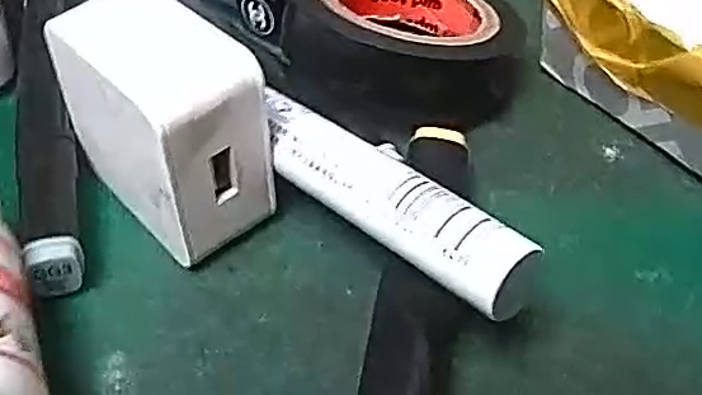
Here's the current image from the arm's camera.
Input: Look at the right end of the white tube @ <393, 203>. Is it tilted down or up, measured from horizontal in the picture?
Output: down
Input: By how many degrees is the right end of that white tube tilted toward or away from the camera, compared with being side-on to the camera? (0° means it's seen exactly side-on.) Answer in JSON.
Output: {"direction": "toward", "degrees": 37}
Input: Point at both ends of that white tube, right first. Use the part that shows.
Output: <530, 298> and <253, 111>
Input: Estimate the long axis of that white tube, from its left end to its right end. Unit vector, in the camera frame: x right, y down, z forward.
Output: x=0.65, y=0.45, z=-0.61
